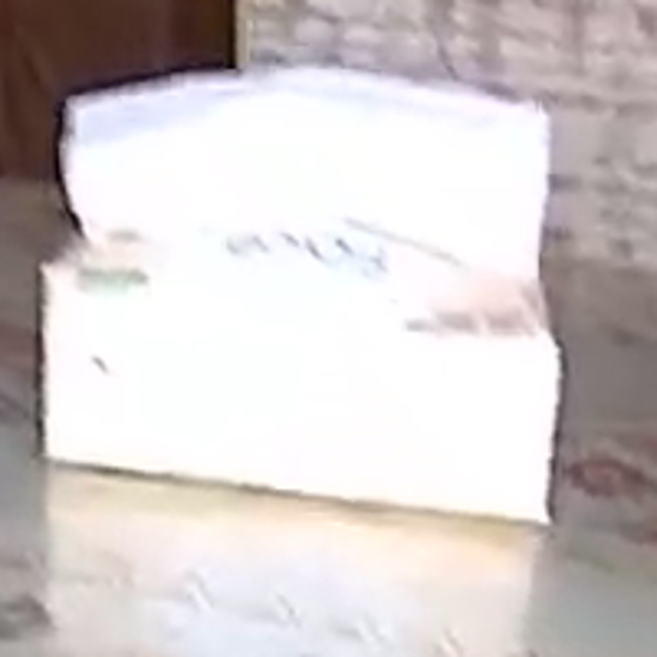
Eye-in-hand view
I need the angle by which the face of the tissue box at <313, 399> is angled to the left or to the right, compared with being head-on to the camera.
2° to the left.
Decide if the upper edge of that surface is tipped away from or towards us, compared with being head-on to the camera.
Towards us.
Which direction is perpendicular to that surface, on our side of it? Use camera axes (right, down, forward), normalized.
[-0.02, 0.27, -0.96]
